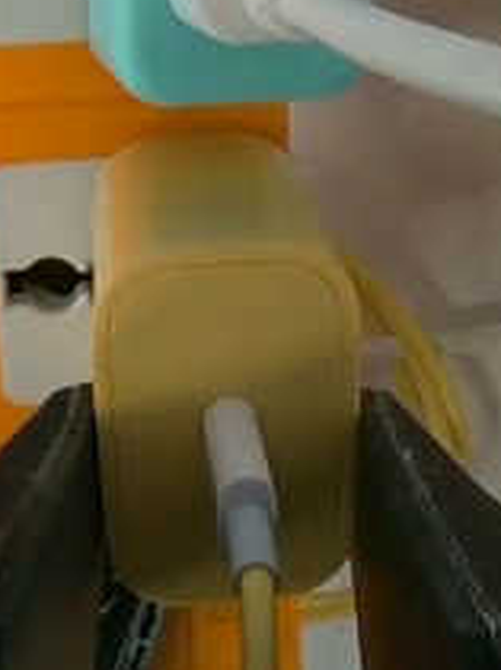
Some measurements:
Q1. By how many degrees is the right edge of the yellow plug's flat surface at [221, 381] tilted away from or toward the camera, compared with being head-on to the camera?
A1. 5° away.

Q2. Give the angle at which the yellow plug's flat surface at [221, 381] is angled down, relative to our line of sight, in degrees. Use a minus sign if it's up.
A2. 22

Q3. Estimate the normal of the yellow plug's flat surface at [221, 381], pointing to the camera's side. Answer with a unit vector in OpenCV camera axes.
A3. x=0.09, y=0.35, z=-0.93

